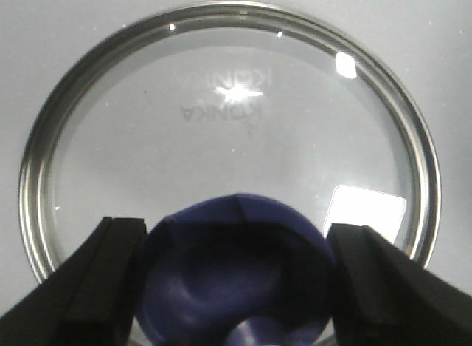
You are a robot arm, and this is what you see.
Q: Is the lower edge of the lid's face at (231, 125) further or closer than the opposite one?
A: further
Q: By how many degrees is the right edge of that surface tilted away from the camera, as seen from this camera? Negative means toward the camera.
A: 0
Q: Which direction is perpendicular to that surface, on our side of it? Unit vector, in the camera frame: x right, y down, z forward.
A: [0.01, 0.27, -0.96]
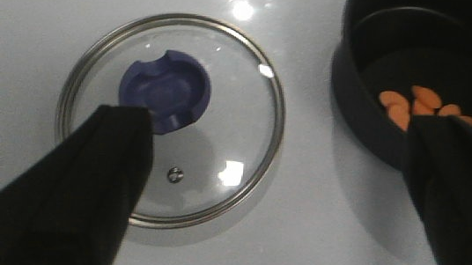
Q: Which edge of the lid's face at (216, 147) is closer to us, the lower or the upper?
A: lower
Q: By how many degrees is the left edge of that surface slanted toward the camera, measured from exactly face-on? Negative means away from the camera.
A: -4
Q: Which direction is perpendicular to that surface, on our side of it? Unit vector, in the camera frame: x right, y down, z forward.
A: [-0.03, -0.25, -0.97]
